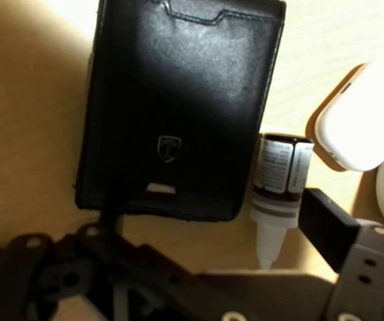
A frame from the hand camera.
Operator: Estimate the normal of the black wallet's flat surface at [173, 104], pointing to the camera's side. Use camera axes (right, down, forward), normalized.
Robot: [0.24, 0.20, -0.95]
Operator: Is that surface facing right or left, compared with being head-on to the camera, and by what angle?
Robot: 11 degrees right
